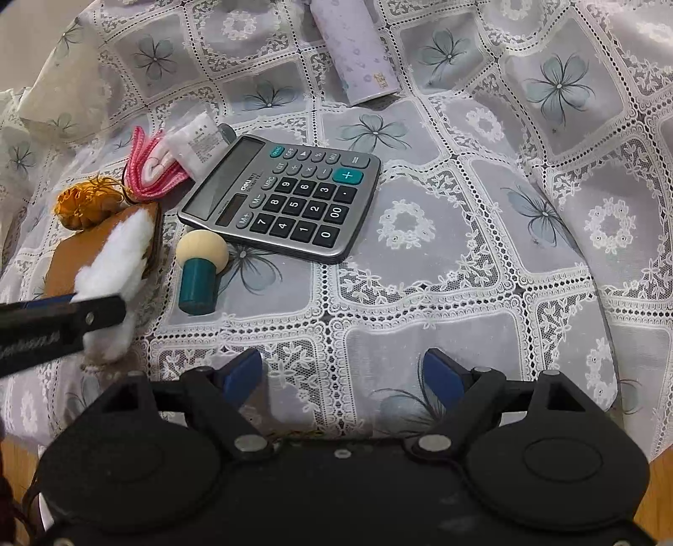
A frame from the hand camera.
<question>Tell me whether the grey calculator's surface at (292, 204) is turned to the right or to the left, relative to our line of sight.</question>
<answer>Left</answer>
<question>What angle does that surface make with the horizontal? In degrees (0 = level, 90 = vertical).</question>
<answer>2°</answer>
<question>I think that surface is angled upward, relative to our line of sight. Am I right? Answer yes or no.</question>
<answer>Yes</answer>
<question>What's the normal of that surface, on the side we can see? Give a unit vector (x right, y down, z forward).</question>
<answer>x=-0.08, y=-0.53, z=-0.84</answer>
